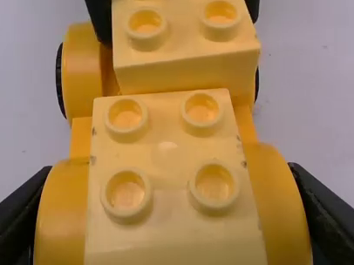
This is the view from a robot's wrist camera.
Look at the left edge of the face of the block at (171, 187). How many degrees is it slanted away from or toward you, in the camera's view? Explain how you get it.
Normal (right, down, forward): (0.00, -0.43, -0.90)
Result: 1° away from me
